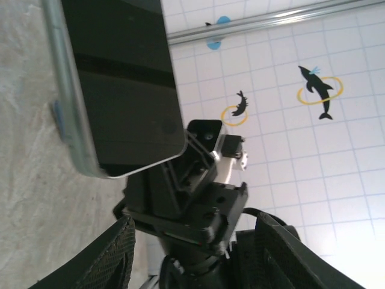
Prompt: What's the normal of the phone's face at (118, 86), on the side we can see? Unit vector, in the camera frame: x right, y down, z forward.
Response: (0.81, -0.06, -0.59)

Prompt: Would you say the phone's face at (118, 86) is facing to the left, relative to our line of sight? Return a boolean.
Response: False

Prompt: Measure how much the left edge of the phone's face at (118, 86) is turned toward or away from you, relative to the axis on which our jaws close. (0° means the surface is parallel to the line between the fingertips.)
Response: Toward me by 54°.

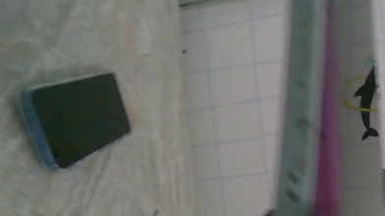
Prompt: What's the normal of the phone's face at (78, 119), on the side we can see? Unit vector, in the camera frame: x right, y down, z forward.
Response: (0.93, -0.18, -0.31)

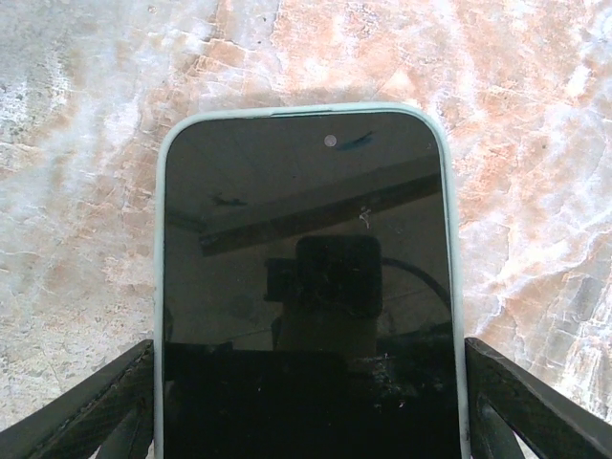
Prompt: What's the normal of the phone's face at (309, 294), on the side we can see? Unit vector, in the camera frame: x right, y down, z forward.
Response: (0.00, -0.13, -0.99)

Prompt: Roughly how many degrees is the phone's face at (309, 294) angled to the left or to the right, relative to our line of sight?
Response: 0°.

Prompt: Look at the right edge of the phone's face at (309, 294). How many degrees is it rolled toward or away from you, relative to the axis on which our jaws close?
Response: 0°.

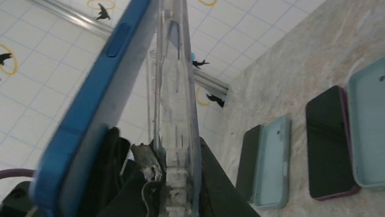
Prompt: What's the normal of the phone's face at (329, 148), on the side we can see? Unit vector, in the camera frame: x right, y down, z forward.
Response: (-0.89, -0.39, -0.22)

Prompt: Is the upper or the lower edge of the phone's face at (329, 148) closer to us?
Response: The lower edge.

